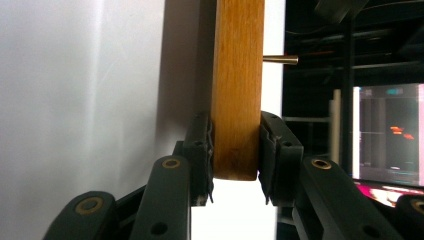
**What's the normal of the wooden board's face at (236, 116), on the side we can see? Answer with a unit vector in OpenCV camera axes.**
x=-0.01, y=-0.06, z=-1.00

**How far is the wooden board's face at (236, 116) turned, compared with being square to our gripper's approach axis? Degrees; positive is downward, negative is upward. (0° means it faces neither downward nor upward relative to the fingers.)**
-21

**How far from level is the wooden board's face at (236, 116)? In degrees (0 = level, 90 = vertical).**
62°

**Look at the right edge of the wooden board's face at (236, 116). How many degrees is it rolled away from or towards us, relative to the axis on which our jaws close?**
Towards by 1°

